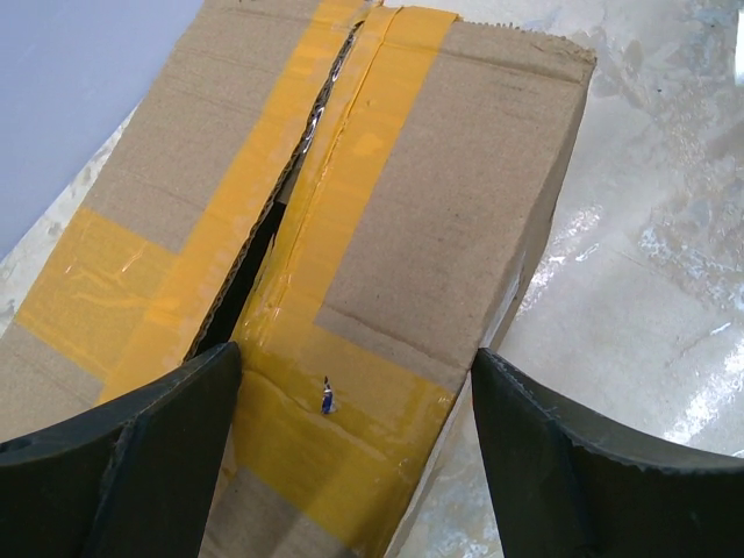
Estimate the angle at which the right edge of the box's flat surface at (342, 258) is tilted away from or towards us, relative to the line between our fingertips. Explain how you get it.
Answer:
Normal (right, down, forward): [-0.27, -0.21, -0.94]
Line between the fingertips: [1.00, 0.00, 0.00]
Result: 16° towards us
